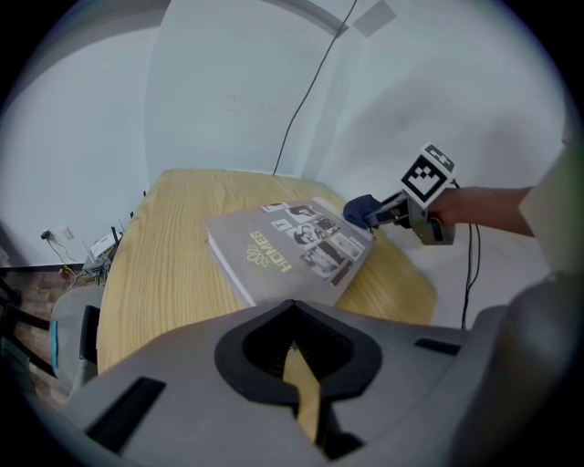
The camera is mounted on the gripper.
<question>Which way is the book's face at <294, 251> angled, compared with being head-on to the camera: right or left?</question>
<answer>Right</answer>
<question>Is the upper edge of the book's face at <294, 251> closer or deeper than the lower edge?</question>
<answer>Deeper</answer>
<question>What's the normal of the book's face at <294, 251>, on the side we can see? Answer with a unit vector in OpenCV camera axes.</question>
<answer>(0.32, -0.73, -0.60)</answer>
